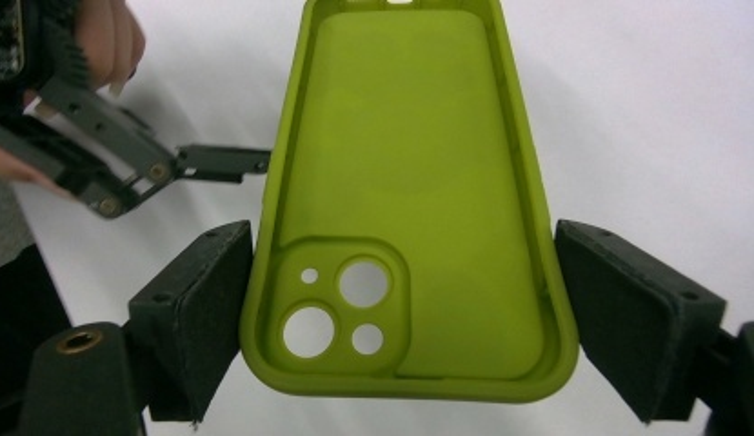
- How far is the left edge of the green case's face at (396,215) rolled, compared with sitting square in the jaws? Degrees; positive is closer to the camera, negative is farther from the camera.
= -1
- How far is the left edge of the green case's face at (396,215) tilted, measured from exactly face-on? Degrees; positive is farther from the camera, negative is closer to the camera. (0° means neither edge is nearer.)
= -3
